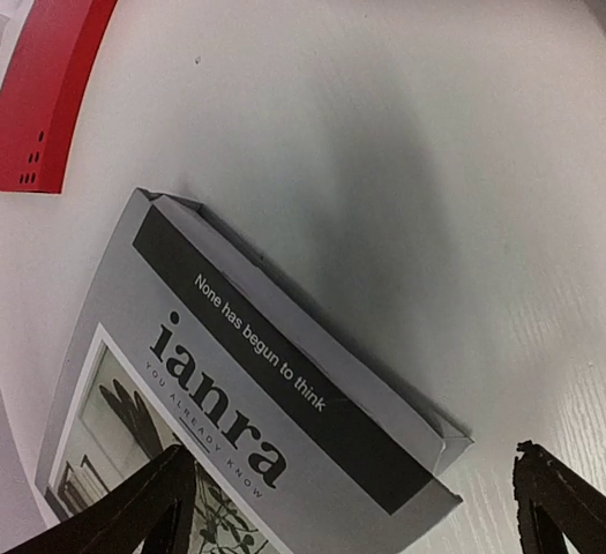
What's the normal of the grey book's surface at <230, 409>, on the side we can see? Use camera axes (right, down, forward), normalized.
x=-0.44, y=-0.02, z=-0.90
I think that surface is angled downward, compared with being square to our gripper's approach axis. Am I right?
no
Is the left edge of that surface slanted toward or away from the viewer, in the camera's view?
away from the viewer
